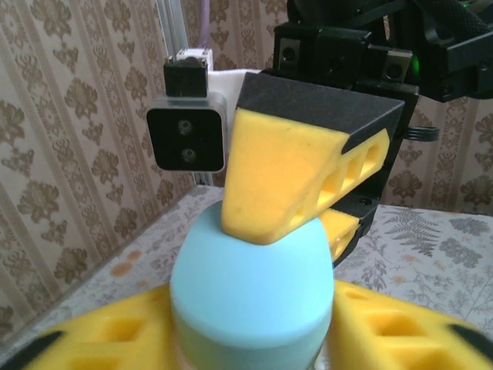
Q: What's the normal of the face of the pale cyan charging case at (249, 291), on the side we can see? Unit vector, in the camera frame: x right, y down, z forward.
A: [0.07, -0.82, -0.57]
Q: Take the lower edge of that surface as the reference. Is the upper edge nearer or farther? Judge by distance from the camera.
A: farther
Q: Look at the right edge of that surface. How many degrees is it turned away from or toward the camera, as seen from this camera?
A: away by 5 deg
